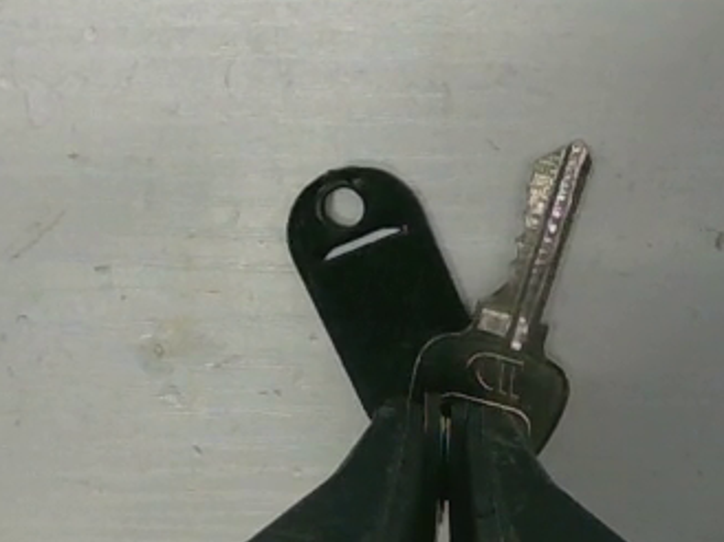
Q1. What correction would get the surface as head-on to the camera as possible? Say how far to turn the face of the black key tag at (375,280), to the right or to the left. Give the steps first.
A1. Normal (right, down, forward): (-0.25, 0.24, -0.94)
Result: Turn it to the right by 14 degrees.

